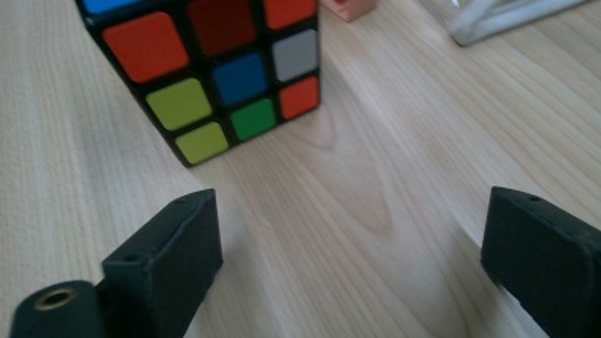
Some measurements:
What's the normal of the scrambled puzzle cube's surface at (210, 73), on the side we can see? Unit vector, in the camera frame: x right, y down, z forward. x=0.50, y=0.71, z=-0.50
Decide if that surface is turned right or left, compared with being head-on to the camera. right
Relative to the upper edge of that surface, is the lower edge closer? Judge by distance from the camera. no
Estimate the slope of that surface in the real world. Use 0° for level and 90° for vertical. 88 degrees
